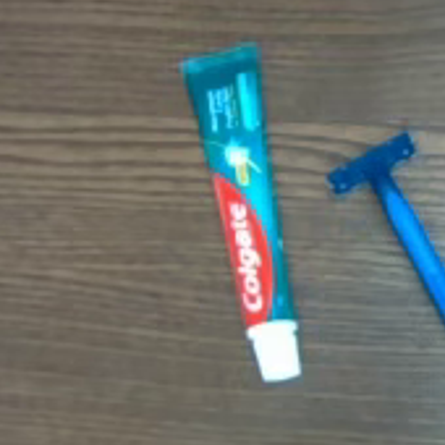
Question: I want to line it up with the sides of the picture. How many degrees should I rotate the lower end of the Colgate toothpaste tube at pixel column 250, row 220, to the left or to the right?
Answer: Turn it 12° left.

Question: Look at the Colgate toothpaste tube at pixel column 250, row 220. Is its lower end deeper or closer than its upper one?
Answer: Closer.

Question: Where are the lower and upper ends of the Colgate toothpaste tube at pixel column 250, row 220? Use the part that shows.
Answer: column 283, row 380 and column 214, row 48

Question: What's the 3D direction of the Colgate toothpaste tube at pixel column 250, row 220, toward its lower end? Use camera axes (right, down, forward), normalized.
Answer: (0.16, 0.92, -0.34)

